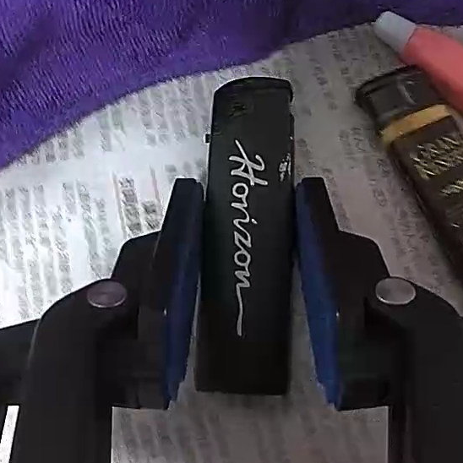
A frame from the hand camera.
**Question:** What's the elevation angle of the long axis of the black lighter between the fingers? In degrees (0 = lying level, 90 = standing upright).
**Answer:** 1 degree

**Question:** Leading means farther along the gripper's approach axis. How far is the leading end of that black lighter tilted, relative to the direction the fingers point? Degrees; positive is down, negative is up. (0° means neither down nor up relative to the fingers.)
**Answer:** -42

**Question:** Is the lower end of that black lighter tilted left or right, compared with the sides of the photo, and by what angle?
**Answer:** 2 degrees left

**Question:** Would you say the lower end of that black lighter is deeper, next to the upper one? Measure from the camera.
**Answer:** no

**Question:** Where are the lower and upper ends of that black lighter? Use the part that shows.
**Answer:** x=240, y=395 and x=252, y=76

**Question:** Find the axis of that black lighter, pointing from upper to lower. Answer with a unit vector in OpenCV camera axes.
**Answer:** x=-0.05, y=0.97, z=-0.24

